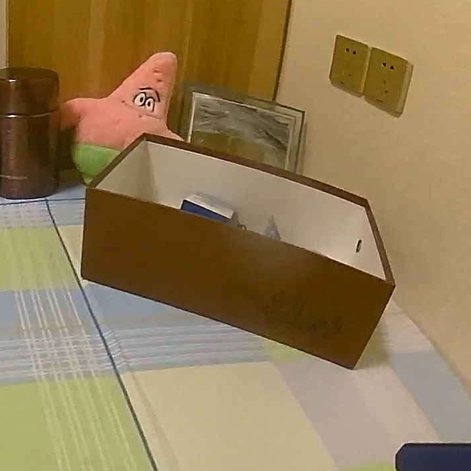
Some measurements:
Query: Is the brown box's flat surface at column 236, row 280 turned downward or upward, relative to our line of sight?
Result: Down.
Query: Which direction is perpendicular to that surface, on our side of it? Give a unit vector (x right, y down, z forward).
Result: (-0.13, 0.44, -0.89)
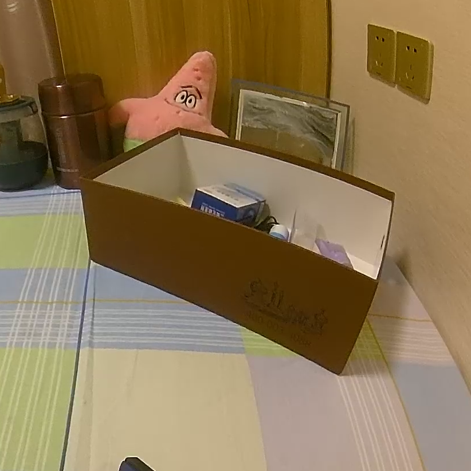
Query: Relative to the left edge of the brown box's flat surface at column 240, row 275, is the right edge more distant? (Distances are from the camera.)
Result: No.
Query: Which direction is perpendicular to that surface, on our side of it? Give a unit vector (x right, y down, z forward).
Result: (-0.40, 0.43, -0.81)
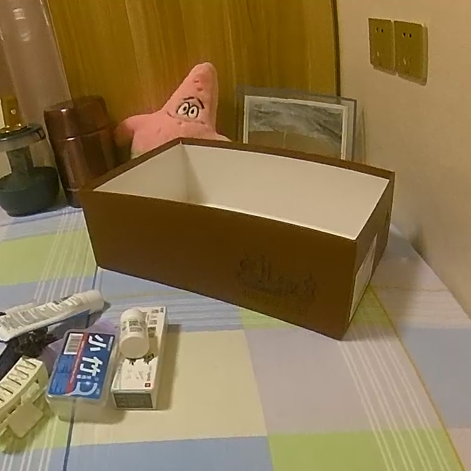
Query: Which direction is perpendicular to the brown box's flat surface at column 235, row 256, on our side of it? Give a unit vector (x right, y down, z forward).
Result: (-0.45, 0.44, -0.78)
